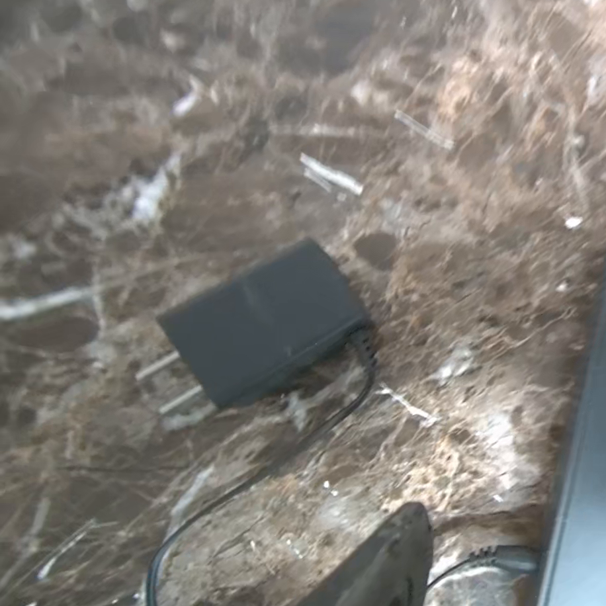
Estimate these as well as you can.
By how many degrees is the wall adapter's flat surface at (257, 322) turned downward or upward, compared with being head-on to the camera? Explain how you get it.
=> Normal (right, down, forward): x=-0.29, y=-0.14, z=-0.95
Result: 6 degrees upward
